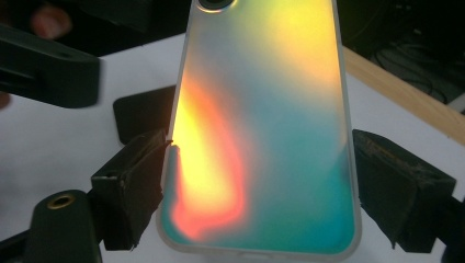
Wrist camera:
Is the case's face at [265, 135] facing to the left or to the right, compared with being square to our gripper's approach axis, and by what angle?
to the left by 5 degrees
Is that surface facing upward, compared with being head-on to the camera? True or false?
true
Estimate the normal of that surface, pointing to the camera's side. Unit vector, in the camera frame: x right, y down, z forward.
x=-0.06, y=-0.32, z=-0.95
